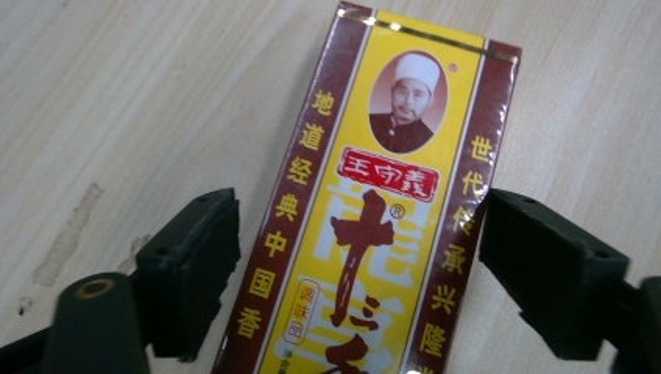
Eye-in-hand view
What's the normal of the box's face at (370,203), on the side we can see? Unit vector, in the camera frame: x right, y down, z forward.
x=-0.04, y=-0.16, z=-0.99

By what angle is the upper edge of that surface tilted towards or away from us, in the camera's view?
Away by 6°

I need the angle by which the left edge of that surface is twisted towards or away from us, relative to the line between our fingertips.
Away by 2°

